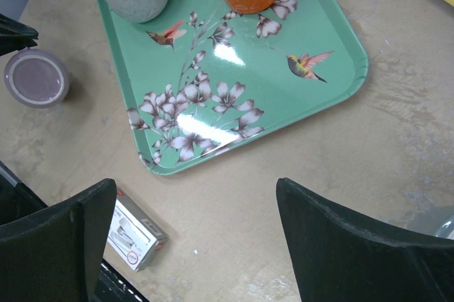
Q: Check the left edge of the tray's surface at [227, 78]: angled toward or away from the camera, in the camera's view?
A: away from the camera
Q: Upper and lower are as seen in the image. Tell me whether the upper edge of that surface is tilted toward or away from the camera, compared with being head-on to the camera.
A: away from the camera
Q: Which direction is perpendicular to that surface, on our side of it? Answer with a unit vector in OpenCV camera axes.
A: (-0.27, -0.15, -0.95)
